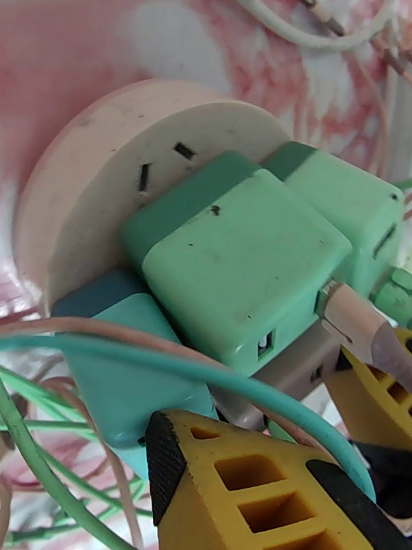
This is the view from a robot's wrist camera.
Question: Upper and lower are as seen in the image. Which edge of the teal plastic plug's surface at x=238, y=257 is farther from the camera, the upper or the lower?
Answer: Upper

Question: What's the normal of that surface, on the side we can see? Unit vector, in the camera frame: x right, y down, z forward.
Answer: x=-0.04, y=-0.48, z=-0.87

